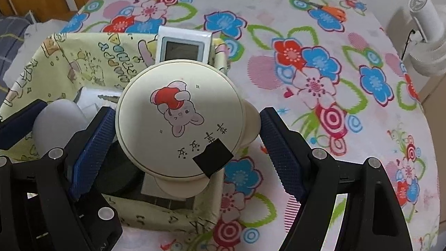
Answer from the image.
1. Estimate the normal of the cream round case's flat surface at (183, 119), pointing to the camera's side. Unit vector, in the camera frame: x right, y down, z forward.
[0.13, -0.29, -0.95]
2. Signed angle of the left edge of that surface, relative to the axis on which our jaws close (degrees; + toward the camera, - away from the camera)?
-1
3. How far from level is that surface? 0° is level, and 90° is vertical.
9°.
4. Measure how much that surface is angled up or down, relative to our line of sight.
18° up.
